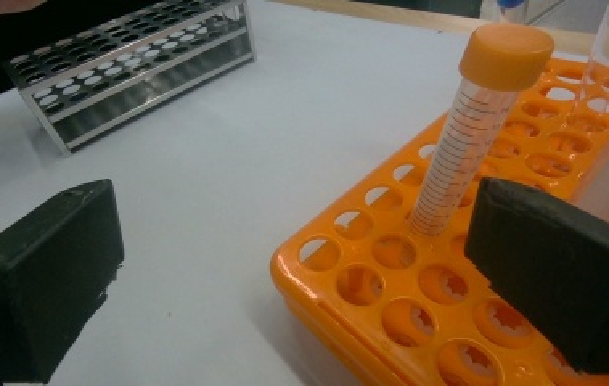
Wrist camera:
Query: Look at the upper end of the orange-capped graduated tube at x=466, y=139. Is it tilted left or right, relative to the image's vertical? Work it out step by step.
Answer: Ends: upper x=518, y=24; lower x=422, y=234
Result: right
